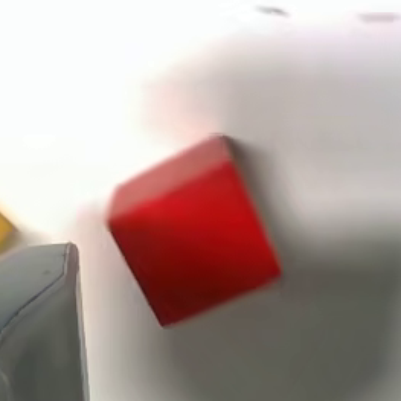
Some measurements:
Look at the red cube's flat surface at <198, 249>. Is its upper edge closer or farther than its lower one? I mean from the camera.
closer
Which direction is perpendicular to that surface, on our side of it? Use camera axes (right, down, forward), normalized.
x=0.07, y=0.21, z=-0.98
